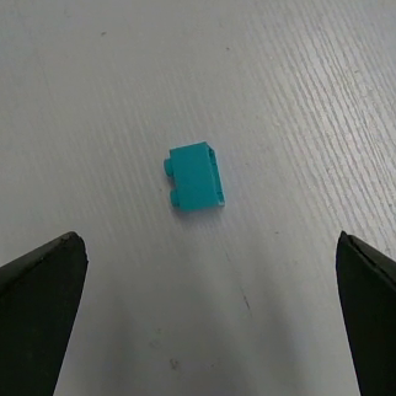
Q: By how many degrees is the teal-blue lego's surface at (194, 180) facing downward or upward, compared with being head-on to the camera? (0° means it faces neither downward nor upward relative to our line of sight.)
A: 2° up
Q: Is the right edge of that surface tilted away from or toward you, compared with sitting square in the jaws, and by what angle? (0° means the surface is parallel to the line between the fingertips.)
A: 4° toward
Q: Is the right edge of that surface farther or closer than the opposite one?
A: Closer
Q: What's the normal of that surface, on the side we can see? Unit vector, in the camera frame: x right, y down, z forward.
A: (-0.15, 0.01, -0.99)
